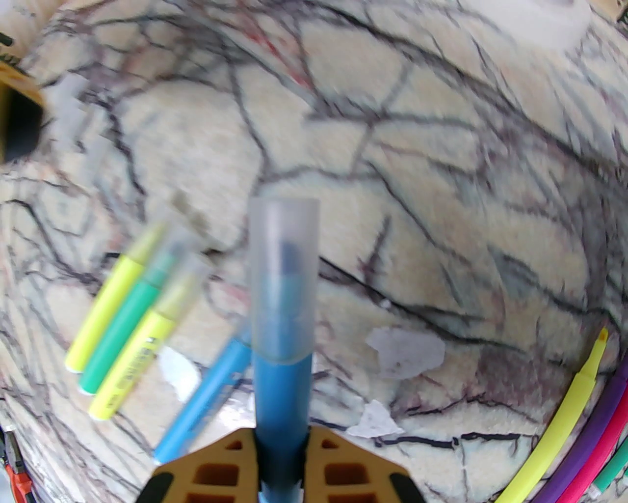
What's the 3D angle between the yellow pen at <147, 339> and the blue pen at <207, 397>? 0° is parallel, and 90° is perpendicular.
6 degrees

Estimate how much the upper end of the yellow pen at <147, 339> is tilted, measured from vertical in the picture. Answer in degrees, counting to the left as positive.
-35

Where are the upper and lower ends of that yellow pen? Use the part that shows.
<205, 259> and <94, 419>

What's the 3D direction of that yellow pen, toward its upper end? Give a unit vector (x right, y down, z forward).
(0.63, -0.77, 0.00)

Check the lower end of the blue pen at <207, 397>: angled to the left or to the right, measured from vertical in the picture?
to the left

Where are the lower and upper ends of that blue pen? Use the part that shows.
<160, 465> and <255, 326>

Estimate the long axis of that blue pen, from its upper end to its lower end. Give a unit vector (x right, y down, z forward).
(-0.55, 0.83, 0.00)

